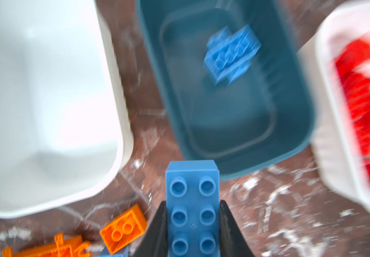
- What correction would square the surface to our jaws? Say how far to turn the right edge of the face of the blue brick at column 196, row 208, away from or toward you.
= Turn it toward me by 1°.
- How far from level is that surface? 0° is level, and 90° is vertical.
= 2°.
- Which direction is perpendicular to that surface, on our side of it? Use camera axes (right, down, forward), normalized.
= [-0.03, -0.02, -1.00]
